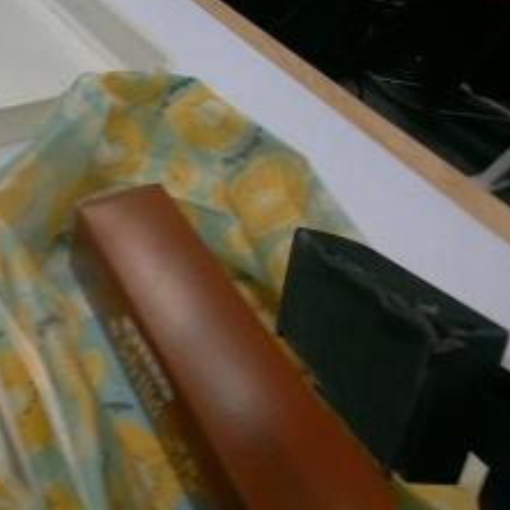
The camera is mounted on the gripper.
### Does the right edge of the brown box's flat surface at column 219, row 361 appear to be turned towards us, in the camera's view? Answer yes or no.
No.

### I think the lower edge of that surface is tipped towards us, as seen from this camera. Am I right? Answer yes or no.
Yes.

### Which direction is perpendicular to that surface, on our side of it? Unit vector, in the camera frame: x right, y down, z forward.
x=0.33, y=-0.57, z=-0.76

